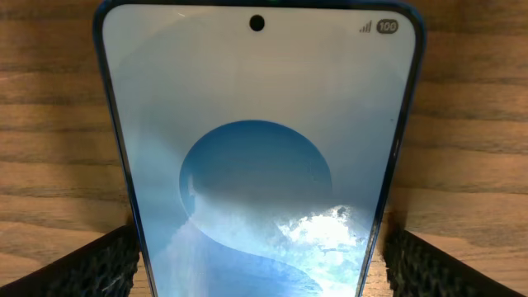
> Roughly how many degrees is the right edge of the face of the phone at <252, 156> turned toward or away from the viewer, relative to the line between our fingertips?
0°
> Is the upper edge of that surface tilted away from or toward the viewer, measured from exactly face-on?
toward
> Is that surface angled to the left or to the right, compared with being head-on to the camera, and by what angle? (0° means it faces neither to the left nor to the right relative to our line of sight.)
left by 3°
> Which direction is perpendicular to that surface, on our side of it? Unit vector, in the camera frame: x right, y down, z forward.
(-0.01, 0.43, -0.90)
